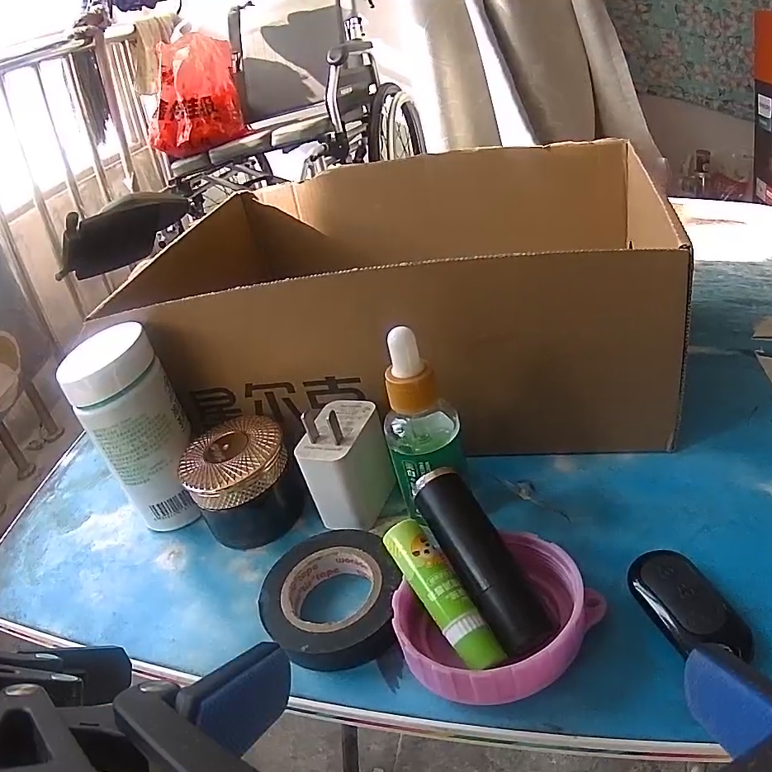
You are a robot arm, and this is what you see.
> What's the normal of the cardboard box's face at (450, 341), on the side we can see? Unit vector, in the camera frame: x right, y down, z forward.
x=-0.20, y=0.58, z=-0.79
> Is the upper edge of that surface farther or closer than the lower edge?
closer
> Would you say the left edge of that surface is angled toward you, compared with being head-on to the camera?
no
